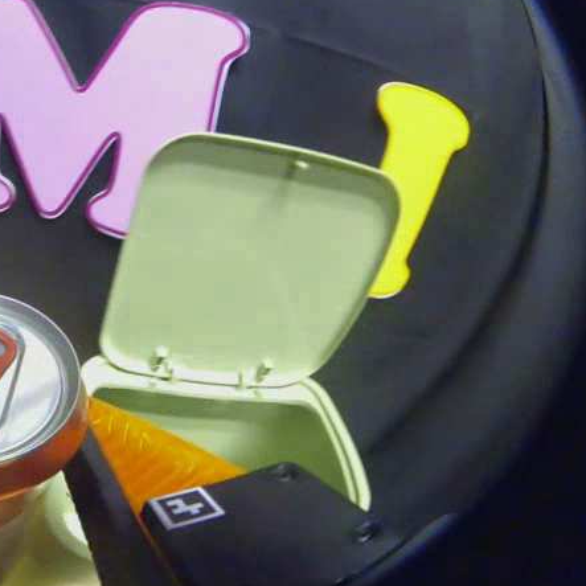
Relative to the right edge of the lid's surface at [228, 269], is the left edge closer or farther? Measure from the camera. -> closer
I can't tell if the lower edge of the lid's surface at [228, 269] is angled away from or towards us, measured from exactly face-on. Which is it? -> away
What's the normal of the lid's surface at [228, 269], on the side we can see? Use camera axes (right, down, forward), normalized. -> (0.32, 0.51, -0.80)
